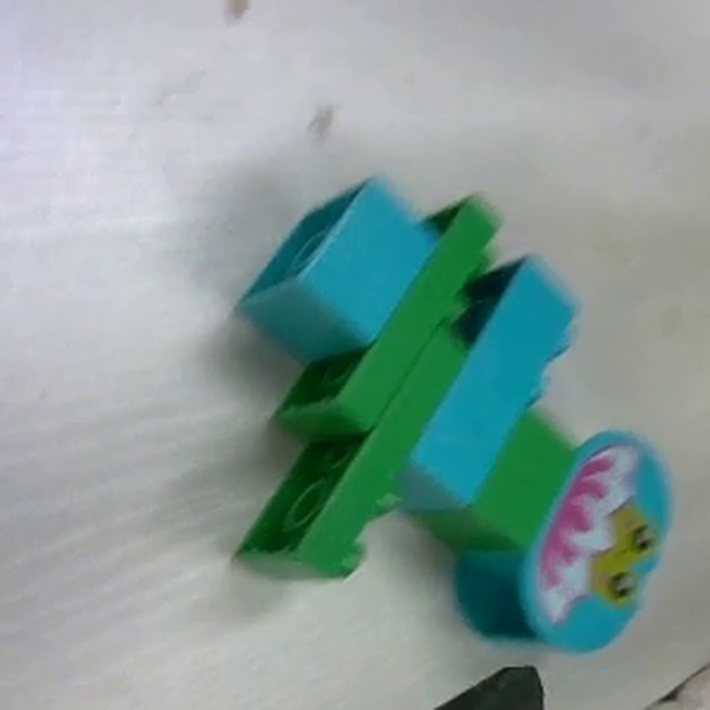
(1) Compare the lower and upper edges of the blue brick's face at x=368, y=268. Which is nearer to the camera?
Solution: The lower edge
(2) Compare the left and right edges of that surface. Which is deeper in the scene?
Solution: The right edge
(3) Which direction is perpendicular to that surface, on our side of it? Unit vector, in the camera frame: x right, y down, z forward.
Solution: [0.47, -0.17, -0.87]
